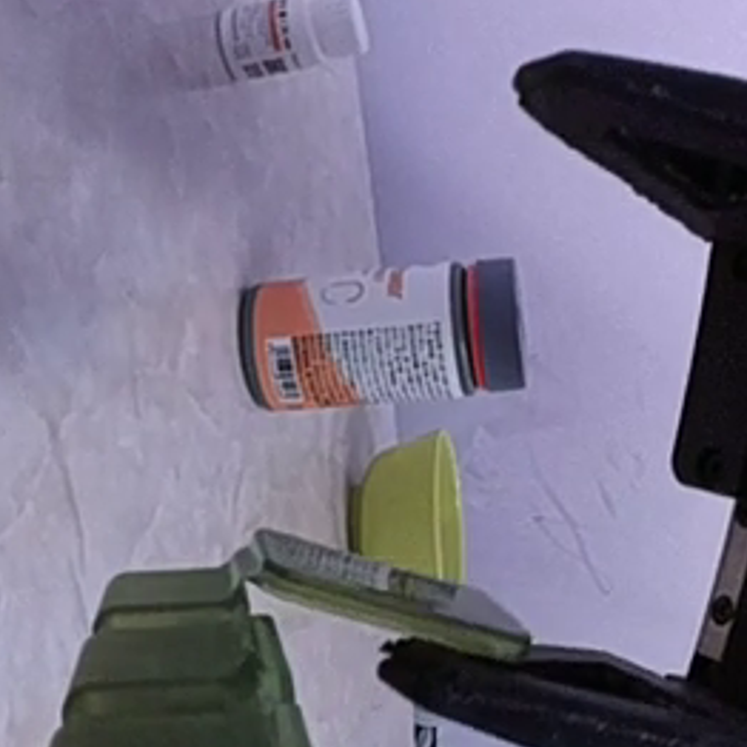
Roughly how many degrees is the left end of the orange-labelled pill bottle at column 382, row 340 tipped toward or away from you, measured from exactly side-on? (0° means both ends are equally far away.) away from me by 11 degrees
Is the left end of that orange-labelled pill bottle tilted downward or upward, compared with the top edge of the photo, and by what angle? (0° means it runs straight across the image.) downward by 6 degrees
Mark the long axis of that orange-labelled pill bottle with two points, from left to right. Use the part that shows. column 239, row 354 and column 524, row 325
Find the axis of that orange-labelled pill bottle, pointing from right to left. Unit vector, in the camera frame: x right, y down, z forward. [-0.98, 0.09, 0.19]
